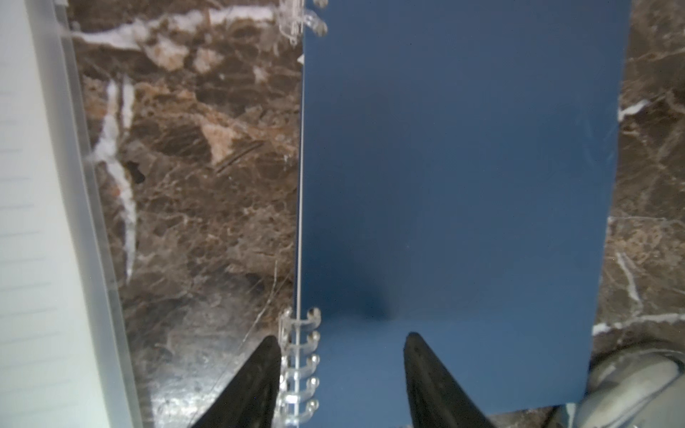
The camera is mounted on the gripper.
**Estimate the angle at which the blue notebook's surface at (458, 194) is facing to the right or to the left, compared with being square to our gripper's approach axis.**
Right by 11 degrees.

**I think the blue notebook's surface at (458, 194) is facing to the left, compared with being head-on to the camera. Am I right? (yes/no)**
No.

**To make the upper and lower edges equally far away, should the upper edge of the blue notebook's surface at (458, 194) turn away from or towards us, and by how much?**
Turn it away from us by 2 degrees.

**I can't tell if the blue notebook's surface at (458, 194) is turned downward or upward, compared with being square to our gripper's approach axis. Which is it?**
Up.

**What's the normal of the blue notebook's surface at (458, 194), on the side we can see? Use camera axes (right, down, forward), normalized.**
x=0.18, y=0.09, z=-0.98

